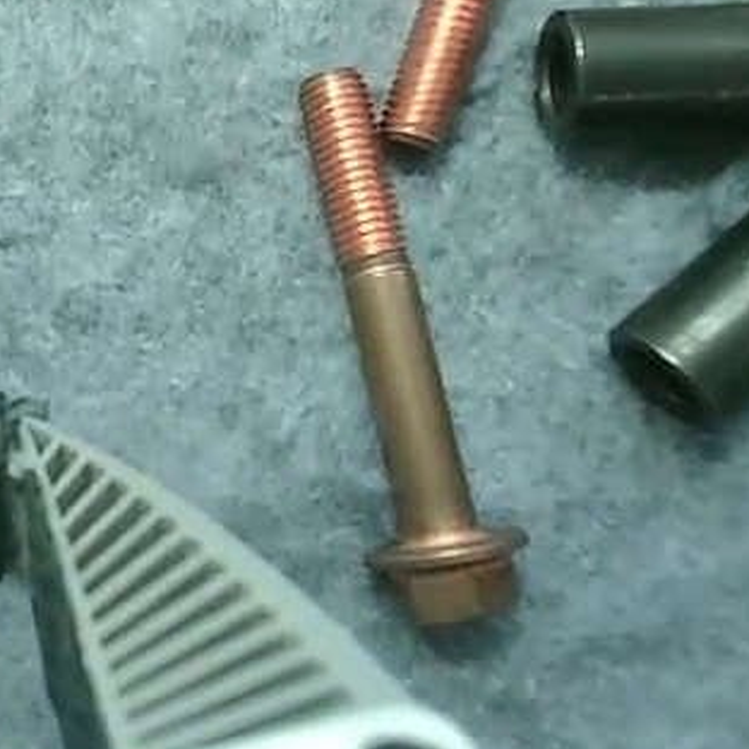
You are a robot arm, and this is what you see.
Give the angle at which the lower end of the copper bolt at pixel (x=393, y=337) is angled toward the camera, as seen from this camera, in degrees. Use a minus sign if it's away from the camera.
5
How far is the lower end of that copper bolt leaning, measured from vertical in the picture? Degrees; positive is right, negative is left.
13
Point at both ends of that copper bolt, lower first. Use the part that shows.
(x=459, y=622) and (x=331, y=71)
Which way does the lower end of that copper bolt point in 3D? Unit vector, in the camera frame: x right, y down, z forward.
[0.20, 0.98, -0.06]
